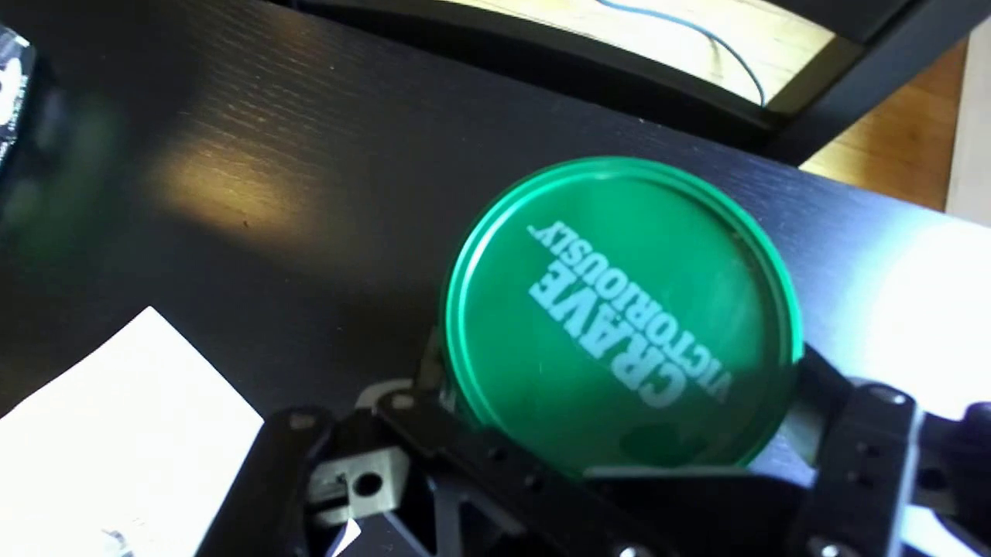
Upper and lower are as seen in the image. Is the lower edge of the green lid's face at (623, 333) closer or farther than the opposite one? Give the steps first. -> Normal (right, down, forward): [0.00, -0.28, -0.96]
Result: Closer
